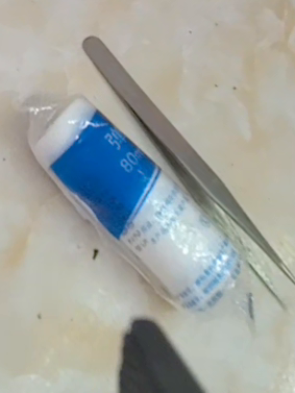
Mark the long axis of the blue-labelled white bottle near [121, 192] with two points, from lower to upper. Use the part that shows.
[220, 299] and [35, 97]

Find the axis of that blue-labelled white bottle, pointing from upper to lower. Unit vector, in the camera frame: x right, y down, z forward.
[0.71, 0.70, 0.08]

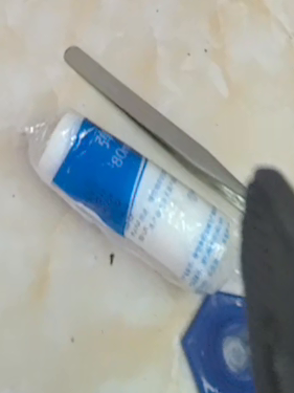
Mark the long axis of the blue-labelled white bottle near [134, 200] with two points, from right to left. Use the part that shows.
[242, 281] and [37, 127]

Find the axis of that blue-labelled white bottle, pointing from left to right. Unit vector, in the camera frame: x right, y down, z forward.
[0.85, 0.52, 0.01]

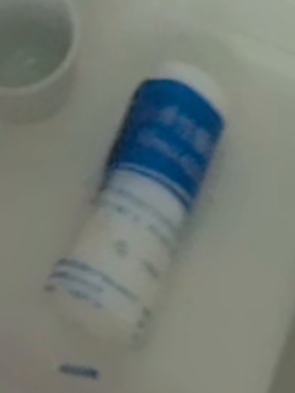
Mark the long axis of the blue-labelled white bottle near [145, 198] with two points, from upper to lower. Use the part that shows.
[196, 68] and [90, 337]

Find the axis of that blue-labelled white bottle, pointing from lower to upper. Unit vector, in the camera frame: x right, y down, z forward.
[0.38, -0.87, 0.31]

